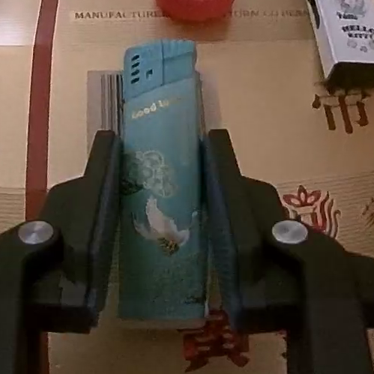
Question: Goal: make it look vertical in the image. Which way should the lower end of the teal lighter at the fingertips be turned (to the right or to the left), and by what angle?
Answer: Turn it 1° to the left

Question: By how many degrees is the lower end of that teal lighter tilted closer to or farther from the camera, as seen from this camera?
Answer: 15° closer to the camera

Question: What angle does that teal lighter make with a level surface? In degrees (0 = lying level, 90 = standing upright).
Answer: 6°

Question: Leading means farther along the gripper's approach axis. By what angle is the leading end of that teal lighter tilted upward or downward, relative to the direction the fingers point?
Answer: 41° upward

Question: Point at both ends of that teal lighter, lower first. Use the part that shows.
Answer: [162, 329] and [159, 40]

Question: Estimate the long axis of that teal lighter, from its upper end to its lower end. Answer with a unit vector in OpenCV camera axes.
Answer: (0.03, 0.97, -0.23)

